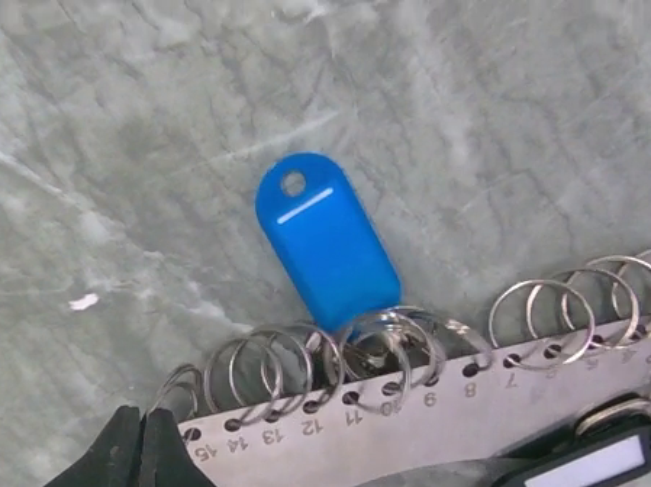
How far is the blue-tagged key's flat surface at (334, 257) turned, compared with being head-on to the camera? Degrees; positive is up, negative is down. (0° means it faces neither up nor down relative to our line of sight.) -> -16
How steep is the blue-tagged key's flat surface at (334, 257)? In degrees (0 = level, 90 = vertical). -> 2°
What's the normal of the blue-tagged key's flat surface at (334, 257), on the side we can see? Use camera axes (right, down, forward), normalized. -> x=0.21, y=0.25, z=-0.94
